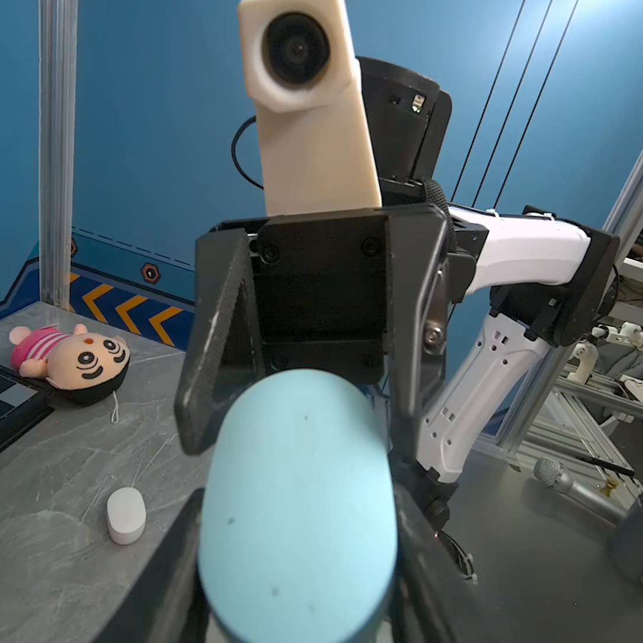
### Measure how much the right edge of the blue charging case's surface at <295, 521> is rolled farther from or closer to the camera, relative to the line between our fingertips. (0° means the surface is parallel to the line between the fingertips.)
closer by 1 deg

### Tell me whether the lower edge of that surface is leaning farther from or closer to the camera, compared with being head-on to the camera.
closer

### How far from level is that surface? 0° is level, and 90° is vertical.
25 deg

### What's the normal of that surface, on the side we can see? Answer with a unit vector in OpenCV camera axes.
(0.03, -0.68, -0.74)

